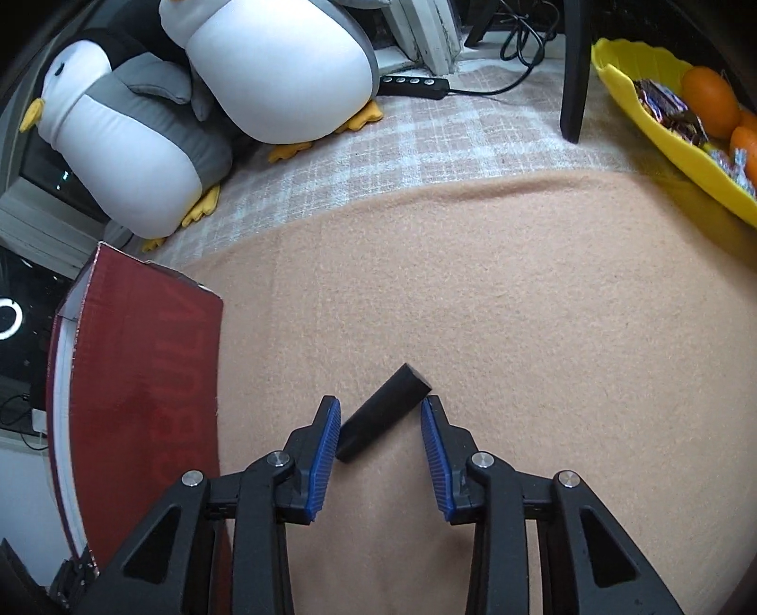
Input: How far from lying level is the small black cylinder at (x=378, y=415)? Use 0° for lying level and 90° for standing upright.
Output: 1 degree.
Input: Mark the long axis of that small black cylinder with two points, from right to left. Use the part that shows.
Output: (x=420, y=374) and (x=334, y=455)
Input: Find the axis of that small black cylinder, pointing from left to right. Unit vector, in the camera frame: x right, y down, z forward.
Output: x=0.69, y=-0.72, z=0.01
